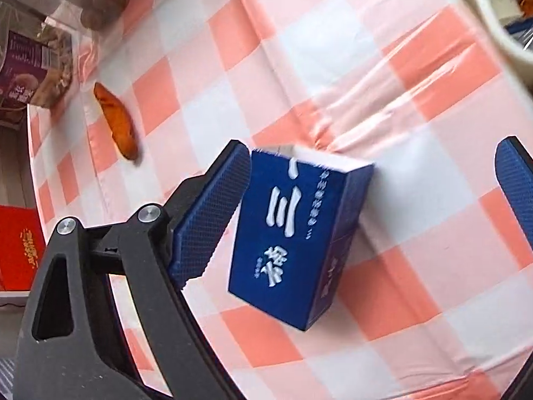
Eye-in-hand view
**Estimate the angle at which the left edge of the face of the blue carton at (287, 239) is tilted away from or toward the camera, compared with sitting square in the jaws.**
12° away from the camera

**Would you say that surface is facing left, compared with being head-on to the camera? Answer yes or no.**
yes

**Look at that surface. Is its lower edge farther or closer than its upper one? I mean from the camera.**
farther

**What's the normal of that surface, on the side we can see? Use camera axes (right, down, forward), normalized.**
(-0.49, 0.16, -0.86)

